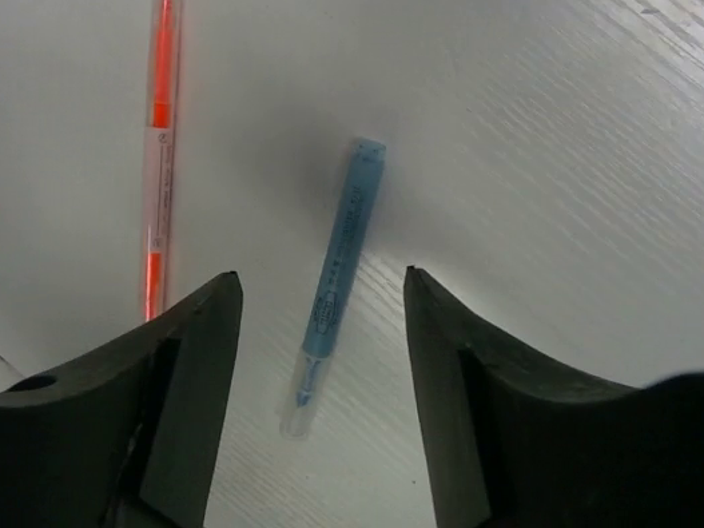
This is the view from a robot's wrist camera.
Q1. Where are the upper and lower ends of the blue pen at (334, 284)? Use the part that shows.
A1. (374, 141) and (291, 438)

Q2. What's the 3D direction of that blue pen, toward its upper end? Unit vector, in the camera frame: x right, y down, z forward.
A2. x=0.25, y=-0.87, z=-0.43

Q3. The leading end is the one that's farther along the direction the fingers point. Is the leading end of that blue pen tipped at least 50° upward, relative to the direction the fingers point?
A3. Yes.

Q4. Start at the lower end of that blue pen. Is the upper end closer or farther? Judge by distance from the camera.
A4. Closer.

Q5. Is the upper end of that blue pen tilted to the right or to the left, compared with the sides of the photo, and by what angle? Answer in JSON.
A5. {"direction": "right", "degrees": 16}

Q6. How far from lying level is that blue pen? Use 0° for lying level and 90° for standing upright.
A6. 2°.

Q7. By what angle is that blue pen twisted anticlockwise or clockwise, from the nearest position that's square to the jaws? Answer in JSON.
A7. {"direction": "clockwise", "degrees": 17}

